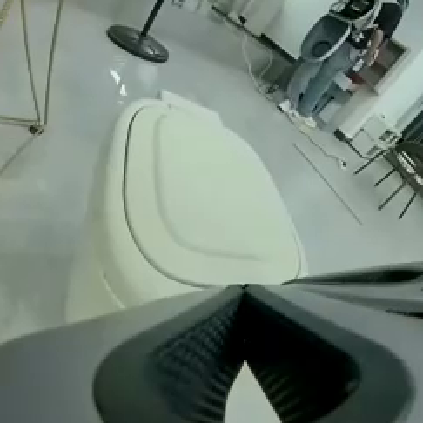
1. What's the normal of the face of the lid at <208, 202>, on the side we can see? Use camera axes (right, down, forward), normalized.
[0.52, -0.55, -0.65]
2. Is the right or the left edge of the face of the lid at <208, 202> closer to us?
Left
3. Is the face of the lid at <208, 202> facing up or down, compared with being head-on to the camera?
Up
